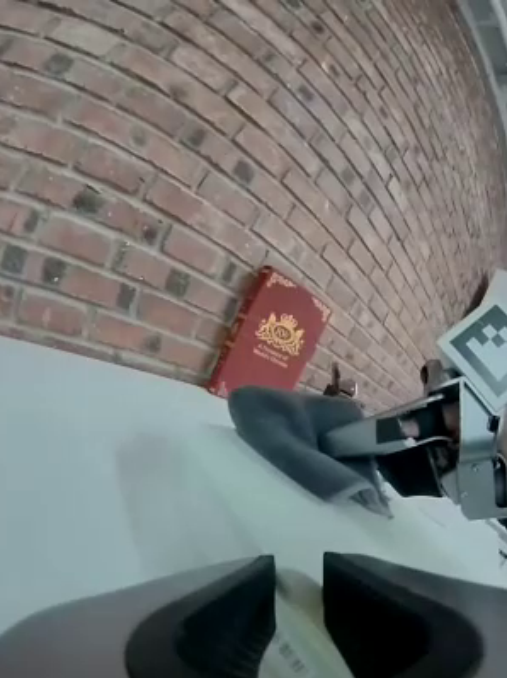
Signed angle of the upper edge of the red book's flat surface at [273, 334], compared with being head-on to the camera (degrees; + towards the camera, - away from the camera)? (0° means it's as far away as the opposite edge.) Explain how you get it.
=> Normal (right, down, forward): (0.33, 0.16, -0.93)
Result: 9
